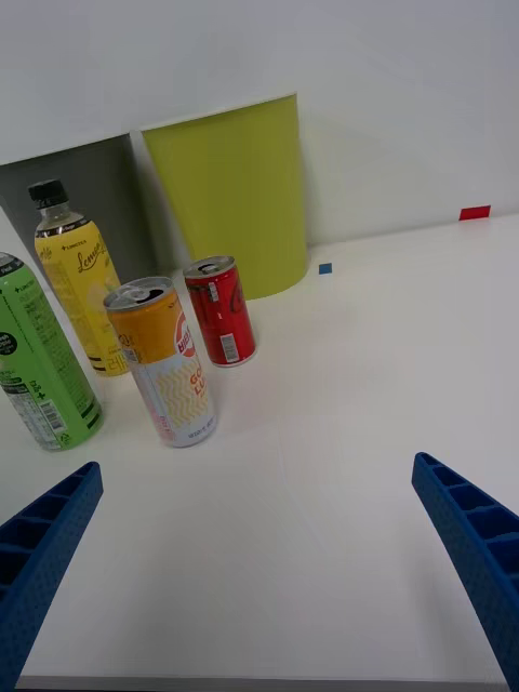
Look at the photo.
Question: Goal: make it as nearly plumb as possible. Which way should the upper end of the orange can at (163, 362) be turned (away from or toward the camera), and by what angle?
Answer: 0°

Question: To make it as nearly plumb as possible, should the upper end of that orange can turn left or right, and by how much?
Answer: turn it left by 2°

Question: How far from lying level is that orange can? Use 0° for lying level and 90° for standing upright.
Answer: 88°

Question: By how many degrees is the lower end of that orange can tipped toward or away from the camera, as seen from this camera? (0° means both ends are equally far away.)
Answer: away by 30°

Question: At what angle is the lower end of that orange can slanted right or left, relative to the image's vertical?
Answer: right by 19°

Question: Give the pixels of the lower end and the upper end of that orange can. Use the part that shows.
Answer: (191, 444) and (135, 280)

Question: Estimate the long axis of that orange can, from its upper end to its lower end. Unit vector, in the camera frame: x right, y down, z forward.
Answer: [0.17, 0.85, 0.50]

